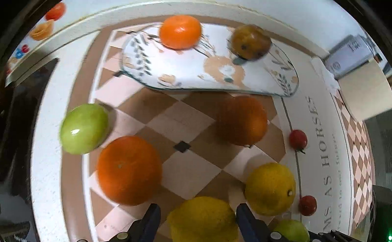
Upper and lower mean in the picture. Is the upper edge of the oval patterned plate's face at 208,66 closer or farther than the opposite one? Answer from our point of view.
farther
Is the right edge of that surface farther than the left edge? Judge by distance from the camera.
yes
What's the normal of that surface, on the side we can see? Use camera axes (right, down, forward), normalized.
(0.14, -0.43, -0.89)
